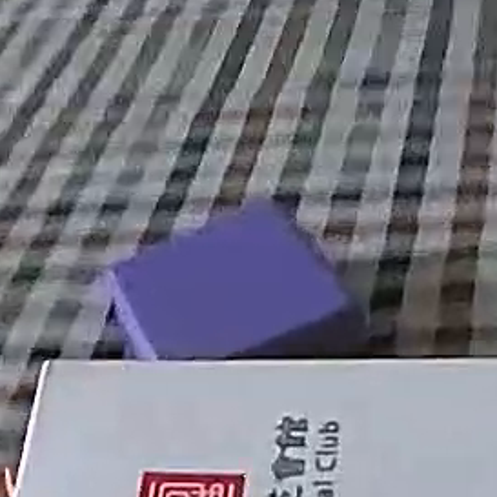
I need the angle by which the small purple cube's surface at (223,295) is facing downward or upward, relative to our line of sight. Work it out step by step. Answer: Normal (right, down, forward): [-0.20, -0.76, -0.62]
Result: up by 49 deg
